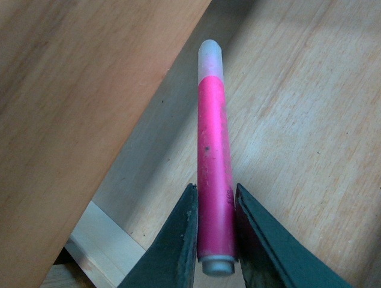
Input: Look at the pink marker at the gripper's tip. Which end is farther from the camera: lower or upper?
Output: upper
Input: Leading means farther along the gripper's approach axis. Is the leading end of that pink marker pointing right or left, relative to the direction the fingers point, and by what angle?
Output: right by 1°
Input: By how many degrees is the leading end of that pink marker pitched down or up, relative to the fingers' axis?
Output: up by 25°
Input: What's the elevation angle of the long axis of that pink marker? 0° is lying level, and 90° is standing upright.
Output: 14°
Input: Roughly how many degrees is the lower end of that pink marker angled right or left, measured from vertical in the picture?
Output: right by 3°
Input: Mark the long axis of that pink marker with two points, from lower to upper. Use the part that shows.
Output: (220, 275) and (208, 39)
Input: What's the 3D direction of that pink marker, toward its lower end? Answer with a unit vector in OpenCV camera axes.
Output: [-0.02, 0.81, -0.58]
